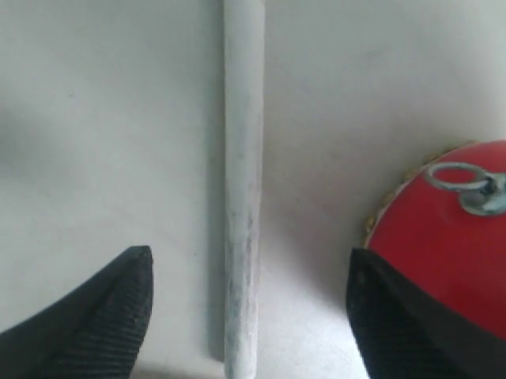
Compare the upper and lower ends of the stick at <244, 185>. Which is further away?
Lower
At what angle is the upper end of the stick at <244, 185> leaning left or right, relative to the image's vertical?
1° right
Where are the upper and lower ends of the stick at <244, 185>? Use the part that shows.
<247, 0> and <240, 378>
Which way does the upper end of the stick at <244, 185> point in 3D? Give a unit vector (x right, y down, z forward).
(0.02, -0.97, -0.22)
